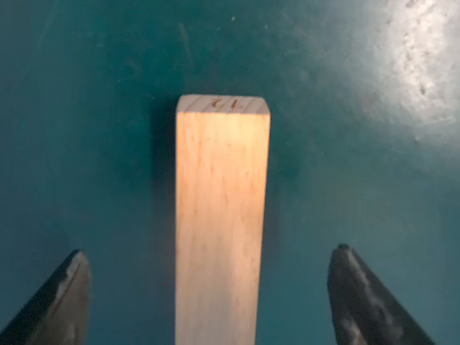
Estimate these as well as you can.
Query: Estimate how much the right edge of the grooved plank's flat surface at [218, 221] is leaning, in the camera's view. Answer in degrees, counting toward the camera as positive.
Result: -1
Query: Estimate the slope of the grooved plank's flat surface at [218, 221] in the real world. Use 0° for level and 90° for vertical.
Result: 3 deg
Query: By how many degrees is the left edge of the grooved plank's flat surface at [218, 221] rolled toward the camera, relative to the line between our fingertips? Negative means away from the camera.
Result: -1
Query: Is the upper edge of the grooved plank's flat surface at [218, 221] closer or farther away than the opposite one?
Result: closer
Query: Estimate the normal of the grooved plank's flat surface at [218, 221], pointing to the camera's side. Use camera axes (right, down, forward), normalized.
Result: x=0.05, y=0.46, z=-0.89
